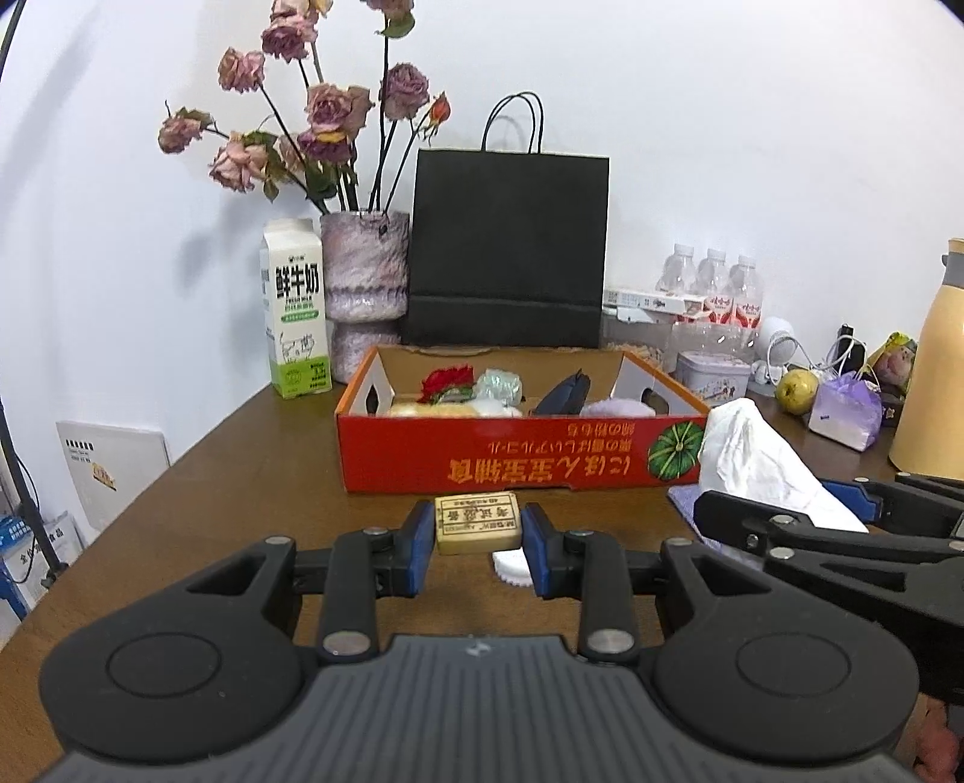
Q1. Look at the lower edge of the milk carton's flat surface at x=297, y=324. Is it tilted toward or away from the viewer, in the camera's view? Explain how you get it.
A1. Normal (right, down, forward): x=0.60, y=0.27, z=-0.75
Result: away

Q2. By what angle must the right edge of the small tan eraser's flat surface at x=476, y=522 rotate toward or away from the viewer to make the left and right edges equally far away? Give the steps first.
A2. Normal (right, down, forward): x=0.00, y=-0.80, z=-0.60
Result: 0°

